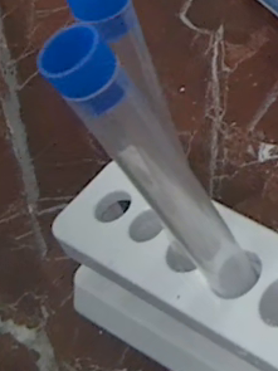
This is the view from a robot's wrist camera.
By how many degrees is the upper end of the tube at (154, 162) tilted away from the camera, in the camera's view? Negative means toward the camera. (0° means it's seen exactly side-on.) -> -49
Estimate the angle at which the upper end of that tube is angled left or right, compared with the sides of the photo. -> 36° left.
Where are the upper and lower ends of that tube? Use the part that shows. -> (59, 31) and (247, 290)
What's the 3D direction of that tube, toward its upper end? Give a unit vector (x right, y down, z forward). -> (-0.42, -0.53, -0.74)
